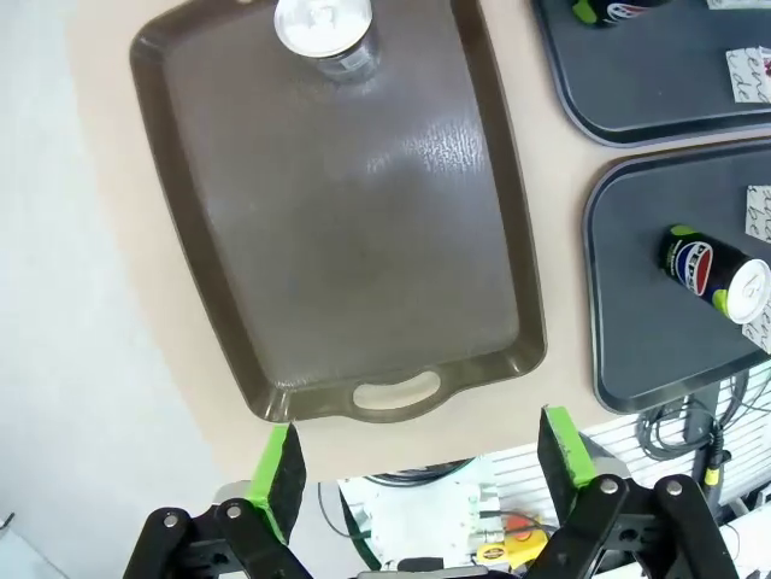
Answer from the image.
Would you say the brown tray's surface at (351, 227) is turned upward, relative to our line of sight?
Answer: no
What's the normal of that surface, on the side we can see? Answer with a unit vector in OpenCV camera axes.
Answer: x=-0.04, y=0.35, z=-0.93
